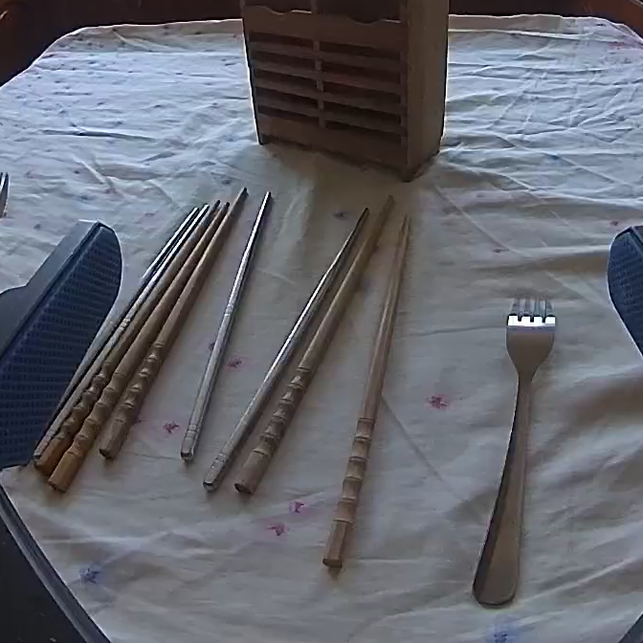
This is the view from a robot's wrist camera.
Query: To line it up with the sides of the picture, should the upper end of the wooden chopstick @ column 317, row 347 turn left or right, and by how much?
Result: Turn it 27° left.
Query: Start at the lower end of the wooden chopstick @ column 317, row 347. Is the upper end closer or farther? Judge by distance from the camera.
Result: Farther.
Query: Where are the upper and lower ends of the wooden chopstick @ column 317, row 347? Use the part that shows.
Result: column 390, row 197 and column 240, row 492
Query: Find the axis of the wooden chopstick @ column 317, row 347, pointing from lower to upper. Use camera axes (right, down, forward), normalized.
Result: [0.33, -0.66, 0.67]
